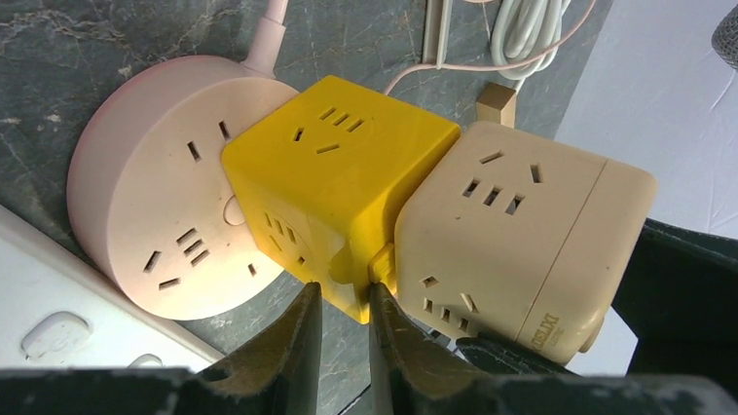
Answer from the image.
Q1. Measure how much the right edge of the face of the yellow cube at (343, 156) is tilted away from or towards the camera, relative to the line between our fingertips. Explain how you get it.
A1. Normal (right, down, forward): [-0.08, -0.63, -0.77]
Line between the fingertips: [1.00, -0.01, 0.05]
Result: Towards the camera by 7 deg.

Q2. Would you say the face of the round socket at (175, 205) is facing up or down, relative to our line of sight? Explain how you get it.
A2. Normal (right, down, forward): [0.77, 0.39, -0.50]
Result: Down.

